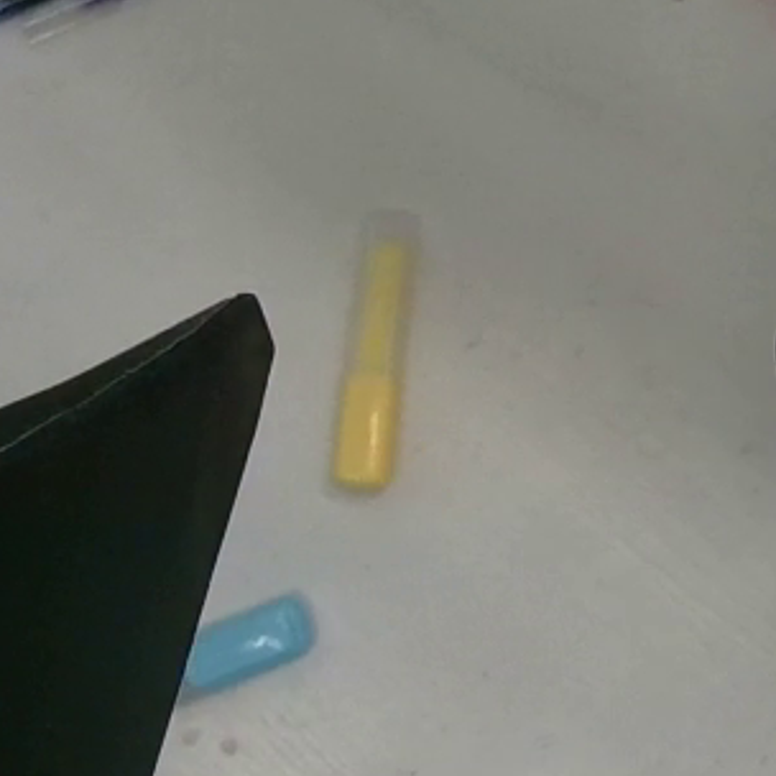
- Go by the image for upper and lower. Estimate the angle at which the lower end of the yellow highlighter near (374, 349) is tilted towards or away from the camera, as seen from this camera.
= 14 degrees towards the camera.
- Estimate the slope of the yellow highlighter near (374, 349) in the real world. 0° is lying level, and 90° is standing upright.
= 6 degrees.
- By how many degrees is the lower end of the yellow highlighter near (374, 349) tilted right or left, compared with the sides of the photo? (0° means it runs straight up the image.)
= 7 degrees left.
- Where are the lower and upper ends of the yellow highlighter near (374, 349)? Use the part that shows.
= (357, 492) and (392, 211)
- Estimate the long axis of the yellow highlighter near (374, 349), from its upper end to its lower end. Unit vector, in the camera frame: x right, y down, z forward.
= (-0.10, 0.97, -0.21)
